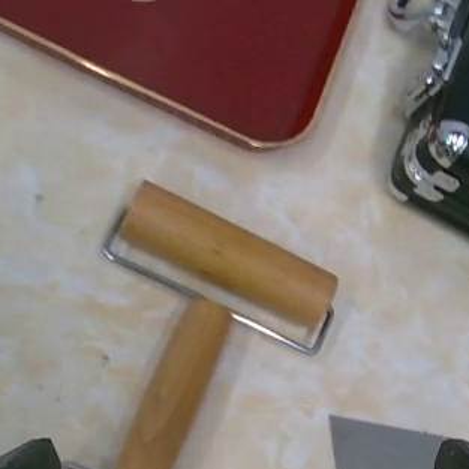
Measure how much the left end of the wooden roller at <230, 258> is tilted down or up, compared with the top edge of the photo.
up by 26 degrees
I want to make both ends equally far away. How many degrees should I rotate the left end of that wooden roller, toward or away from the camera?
turn it away from the camera by 5 degrees
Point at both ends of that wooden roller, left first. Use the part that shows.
<129, 208> and <329, 306>
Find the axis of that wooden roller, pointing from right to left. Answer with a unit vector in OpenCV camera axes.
x=-0.90, y=-0.44, z=-0.07
